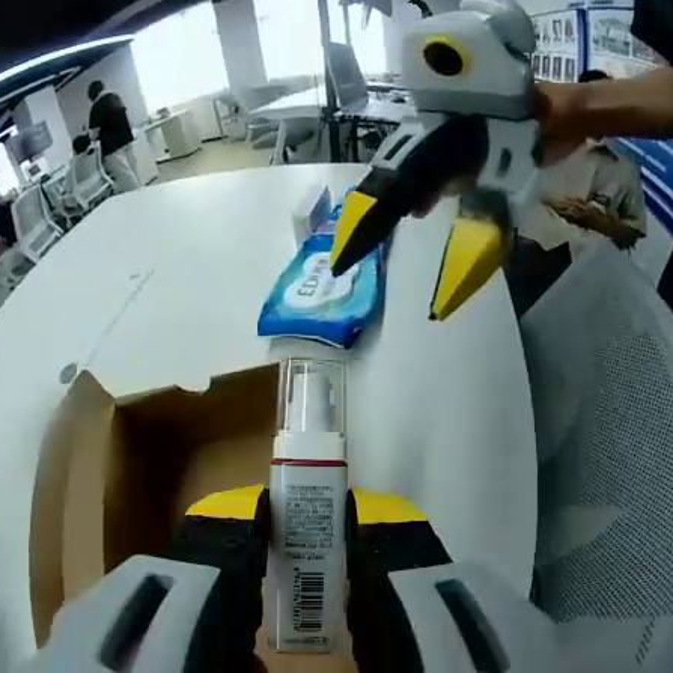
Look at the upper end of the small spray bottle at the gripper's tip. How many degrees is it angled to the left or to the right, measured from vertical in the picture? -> 2 degrees right
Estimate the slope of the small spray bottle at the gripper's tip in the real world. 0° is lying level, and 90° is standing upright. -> 13 degrees
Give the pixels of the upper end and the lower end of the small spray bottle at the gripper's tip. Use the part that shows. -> (312, 360) and (303, 652)
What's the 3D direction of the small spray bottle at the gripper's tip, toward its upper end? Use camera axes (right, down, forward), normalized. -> (-0.01, -0.89, 0.46)
